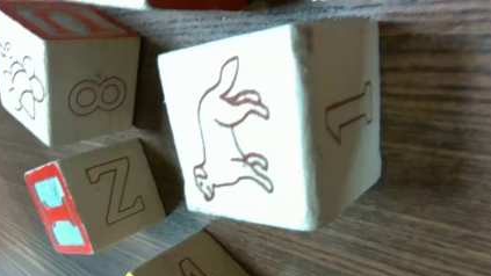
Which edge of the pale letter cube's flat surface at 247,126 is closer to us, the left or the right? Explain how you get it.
Normal (right, down, forward): [-0.60, 0.23, -0.77]
Result: right
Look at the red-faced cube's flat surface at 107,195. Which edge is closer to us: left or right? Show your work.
Normal (right, down, forward): [0.74, -0.18, -0.65]
Result: left
